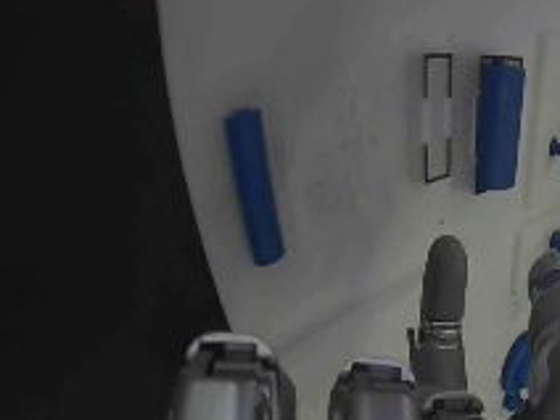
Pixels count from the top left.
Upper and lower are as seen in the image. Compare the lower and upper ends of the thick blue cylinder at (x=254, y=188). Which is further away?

Lower.

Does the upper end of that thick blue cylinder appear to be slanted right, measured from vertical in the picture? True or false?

False.

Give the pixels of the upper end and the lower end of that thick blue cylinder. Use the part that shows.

(x=240, y=110) and (x=270, y=263)

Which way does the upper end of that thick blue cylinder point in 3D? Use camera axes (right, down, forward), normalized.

(-0.24, -0.92, -0.31)

